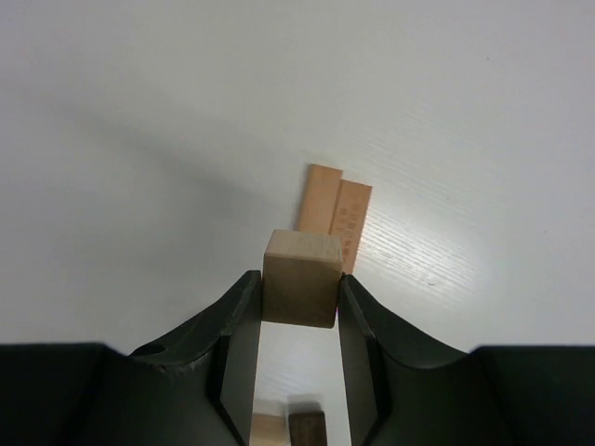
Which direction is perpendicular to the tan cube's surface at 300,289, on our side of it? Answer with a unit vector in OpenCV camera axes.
x=-0.08, y=0.32, z=-0.94
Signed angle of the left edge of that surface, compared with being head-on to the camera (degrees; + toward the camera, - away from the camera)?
-5
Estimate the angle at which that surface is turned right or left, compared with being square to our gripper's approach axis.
5 degrees left
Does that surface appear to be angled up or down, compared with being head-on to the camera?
down
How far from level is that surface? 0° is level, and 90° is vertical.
17 degrees
